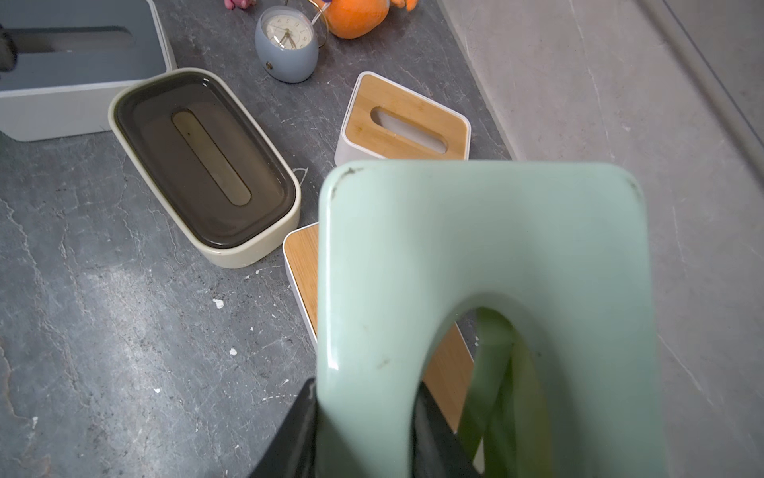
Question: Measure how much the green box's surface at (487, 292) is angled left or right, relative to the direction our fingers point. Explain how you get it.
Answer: Normal (right, down, forward): x=0.10, y=-0.11, z=-0.99
Fingers: x=-0.04, y=-0.44, z=0.90
Result: 4° right

